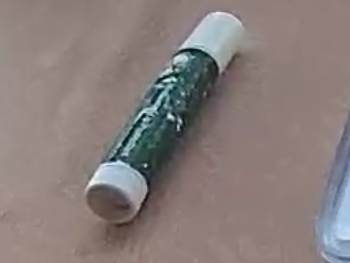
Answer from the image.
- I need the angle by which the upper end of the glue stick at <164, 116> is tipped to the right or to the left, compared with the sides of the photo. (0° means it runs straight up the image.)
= 32° right
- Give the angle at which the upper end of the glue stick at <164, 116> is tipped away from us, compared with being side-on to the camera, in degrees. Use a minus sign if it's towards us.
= 40
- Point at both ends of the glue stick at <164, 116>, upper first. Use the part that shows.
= <233, 15> and <102, 222>
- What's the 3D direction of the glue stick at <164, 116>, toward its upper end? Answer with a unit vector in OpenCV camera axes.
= x=0.39, y=-0.68, z=0.63
